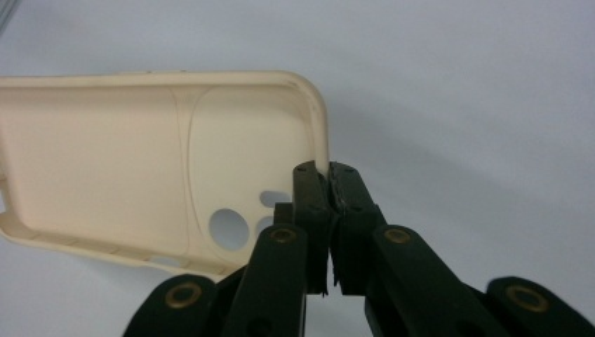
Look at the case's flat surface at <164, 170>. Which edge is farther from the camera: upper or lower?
the lower edge
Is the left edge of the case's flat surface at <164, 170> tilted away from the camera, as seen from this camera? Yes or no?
yes
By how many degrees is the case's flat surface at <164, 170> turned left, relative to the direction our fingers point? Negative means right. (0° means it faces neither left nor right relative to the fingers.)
14
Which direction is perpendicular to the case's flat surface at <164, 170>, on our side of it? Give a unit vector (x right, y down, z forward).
[-0.24, 0.27, -0.93]
